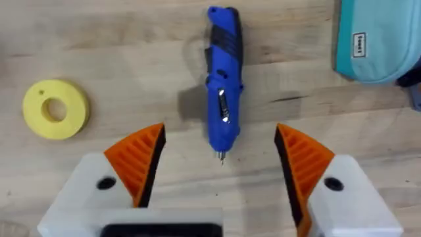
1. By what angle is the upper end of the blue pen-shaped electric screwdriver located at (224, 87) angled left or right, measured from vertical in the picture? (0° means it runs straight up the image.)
2 degrees right
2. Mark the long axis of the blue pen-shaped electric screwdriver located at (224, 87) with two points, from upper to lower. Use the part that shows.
(226, 6) and (221, 161)
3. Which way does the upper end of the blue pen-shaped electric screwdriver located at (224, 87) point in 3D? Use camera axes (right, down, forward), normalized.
x=0.02, y=-0.99, z=-0.16
